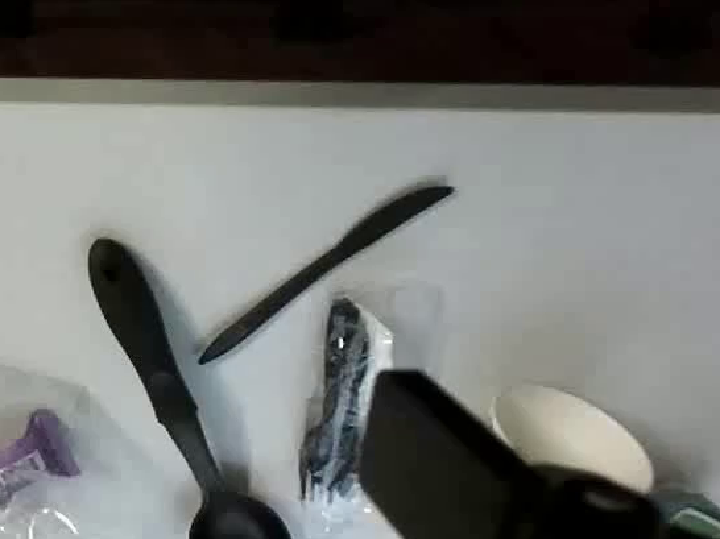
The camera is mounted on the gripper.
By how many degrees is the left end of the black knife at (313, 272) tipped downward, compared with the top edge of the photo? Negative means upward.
37

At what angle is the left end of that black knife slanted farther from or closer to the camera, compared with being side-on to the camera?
farther by 4°

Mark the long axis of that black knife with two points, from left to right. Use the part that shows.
(197, 361) and (441, 175)

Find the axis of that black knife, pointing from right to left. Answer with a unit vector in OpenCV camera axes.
(-0.77, 0.63, 0.04)

